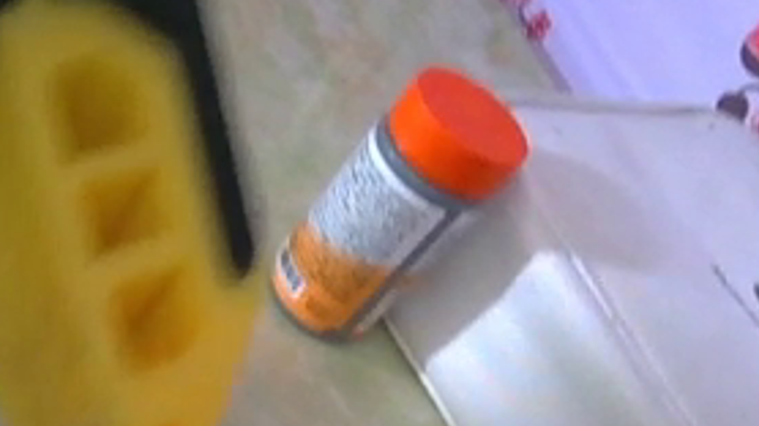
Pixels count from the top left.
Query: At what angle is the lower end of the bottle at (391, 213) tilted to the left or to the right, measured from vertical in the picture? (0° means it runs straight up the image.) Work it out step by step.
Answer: Ends: lower (298, 325); upper (491, 92)
Result: left by 40 degrees
